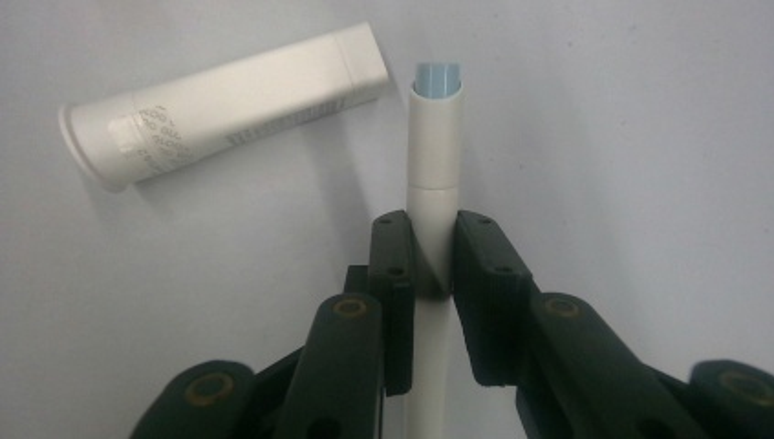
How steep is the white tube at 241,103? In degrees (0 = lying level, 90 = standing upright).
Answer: 2°
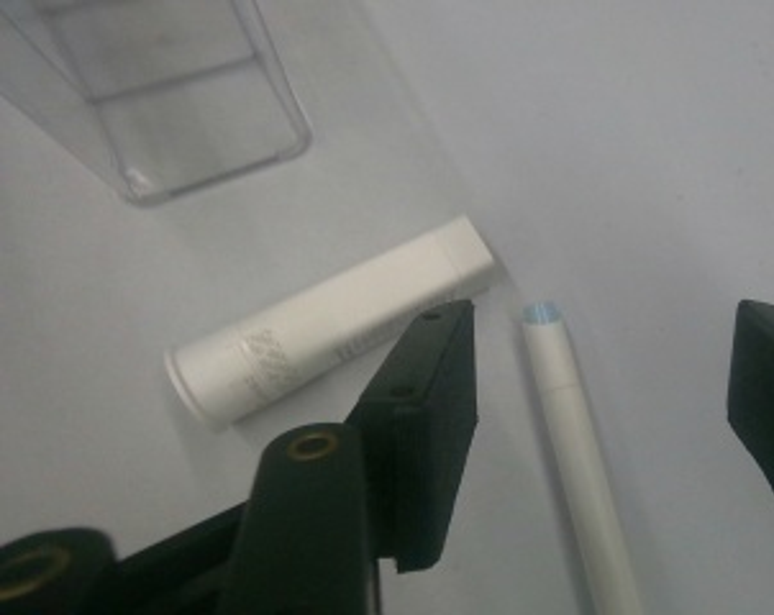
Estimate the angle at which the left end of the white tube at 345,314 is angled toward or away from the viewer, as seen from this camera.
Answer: toward by 2°
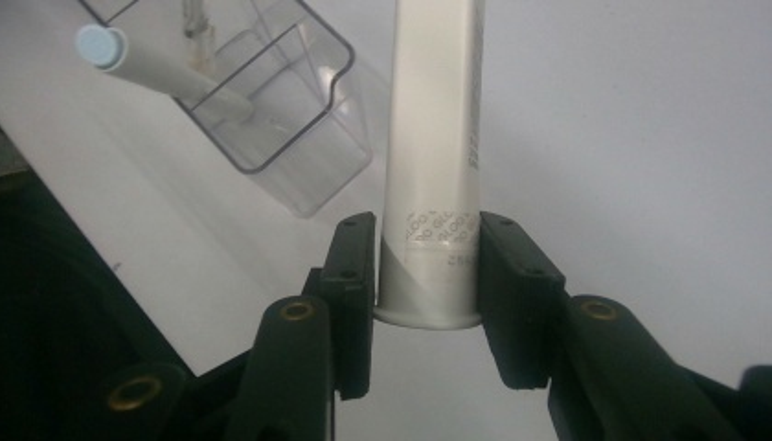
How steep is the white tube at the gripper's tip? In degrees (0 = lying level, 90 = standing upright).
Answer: 9°
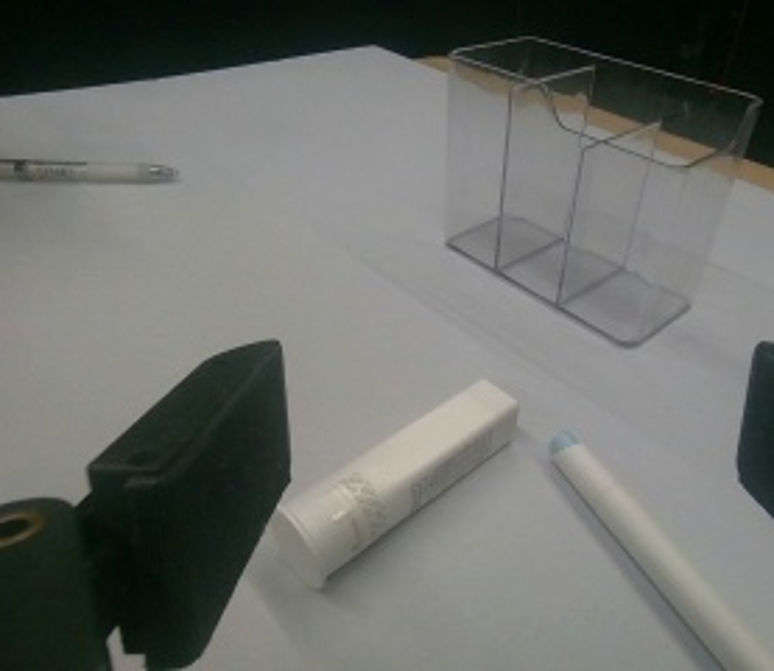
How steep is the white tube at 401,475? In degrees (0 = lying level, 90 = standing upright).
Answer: 3°
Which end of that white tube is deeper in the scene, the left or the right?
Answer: right
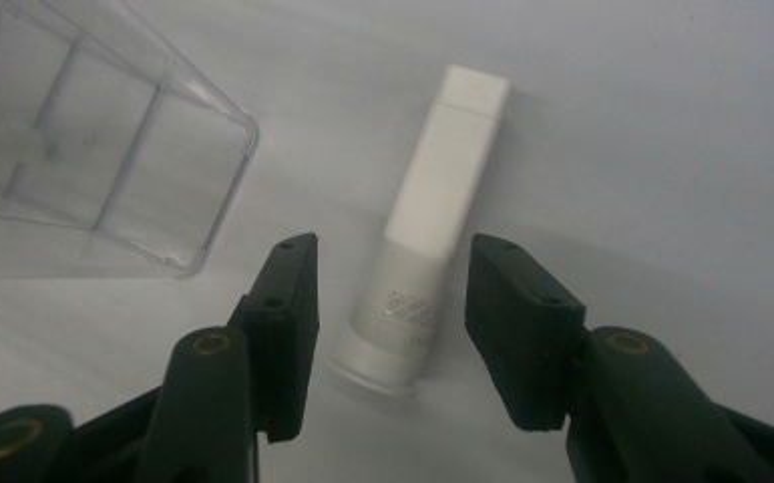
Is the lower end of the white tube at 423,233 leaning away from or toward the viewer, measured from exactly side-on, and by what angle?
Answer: toward by 8°
